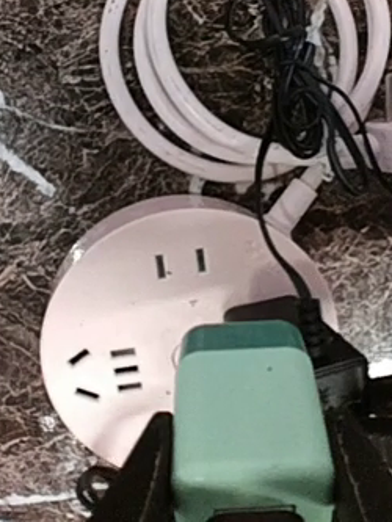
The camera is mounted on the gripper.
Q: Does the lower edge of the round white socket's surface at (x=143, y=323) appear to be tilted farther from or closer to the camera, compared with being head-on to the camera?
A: farther from the camera
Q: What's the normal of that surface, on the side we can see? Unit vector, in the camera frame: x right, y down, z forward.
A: x=0.08, y=0.22, z=-0.97
